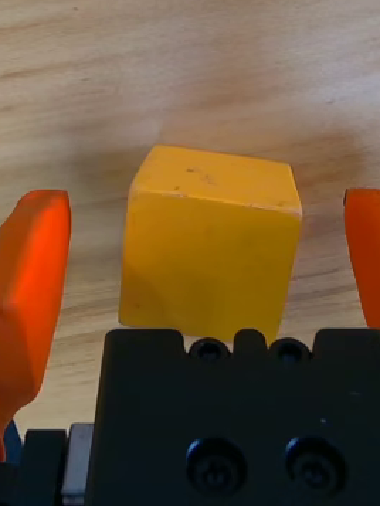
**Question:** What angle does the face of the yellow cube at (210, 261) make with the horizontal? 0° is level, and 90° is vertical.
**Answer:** 1°

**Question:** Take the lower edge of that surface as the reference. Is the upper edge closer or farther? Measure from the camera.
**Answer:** Closer

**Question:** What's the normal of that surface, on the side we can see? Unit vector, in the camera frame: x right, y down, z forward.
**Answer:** x=-0.07, y=0.43, z=-0.90

